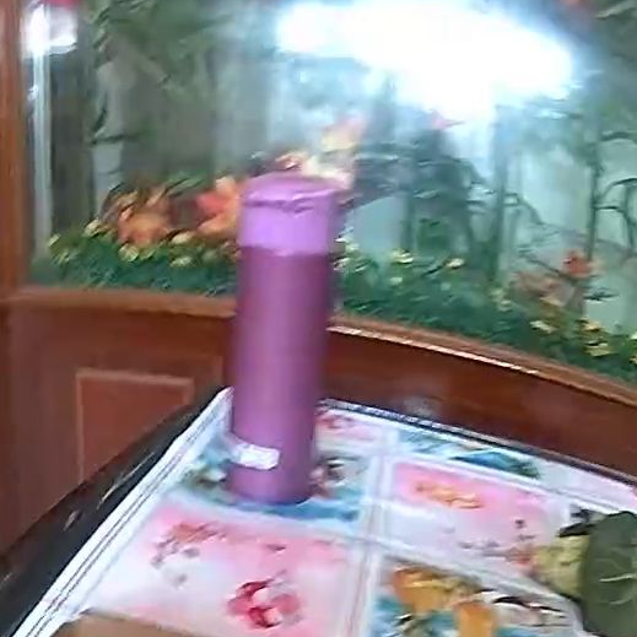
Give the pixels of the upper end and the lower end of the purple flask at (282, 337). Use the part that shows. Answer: (295, 174) and (263, 503)
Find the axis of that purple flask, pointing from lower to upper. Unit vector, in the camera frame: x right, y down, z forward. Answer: x=0.13, y=-0.98, z=-0.17
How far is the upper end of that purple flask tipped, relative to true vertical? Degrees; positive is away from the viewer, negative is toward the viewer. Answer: -1
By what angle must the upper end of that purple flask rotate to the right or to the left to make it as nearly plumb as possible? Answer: 0°.
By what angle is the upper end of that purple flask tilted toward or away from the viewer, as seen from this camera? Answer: Toward the viewer by 12°.
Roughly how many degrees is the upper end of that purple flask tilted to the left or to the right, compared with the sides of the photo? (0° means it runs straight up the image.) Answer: To the right by 6°.
